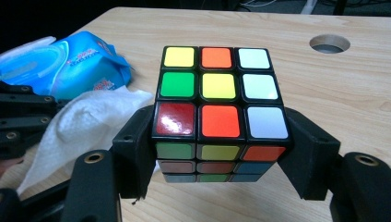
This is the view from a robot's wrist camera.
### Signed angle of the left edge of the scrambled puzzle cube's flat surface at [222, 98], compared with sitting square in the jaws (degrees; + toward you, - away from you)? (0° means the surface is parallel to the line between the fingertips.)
2

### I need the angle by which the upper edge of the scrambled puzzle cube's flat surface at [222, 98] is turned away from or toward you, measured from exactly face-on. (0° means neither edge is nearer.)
away from me by 35°

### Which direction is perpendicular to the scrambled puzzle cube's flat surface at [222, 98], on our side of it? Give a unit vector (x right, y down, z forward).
(0.04, -0.51, -0.86)

